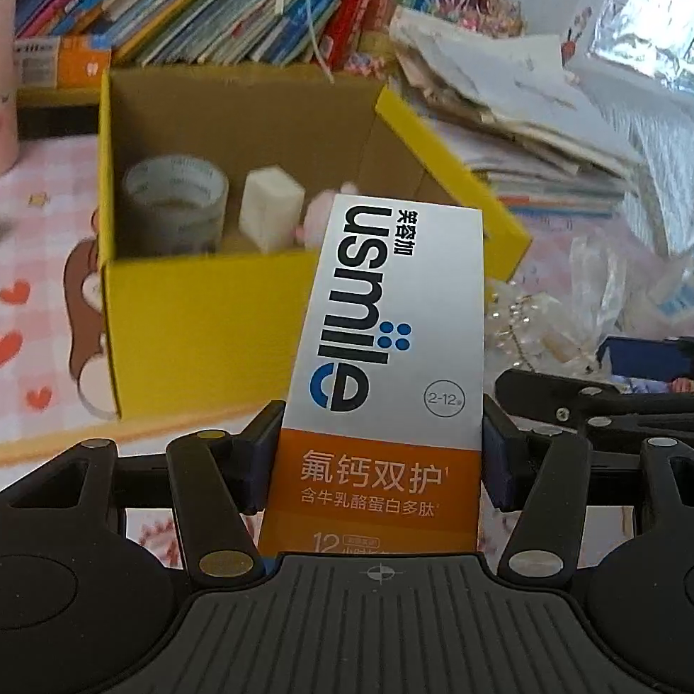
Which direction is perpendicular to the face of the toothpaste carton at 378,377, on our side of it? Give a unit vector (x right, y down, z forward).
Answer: (-0.02, -0.50, -0.87)
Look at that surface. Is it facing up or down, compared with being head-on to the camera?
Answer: up
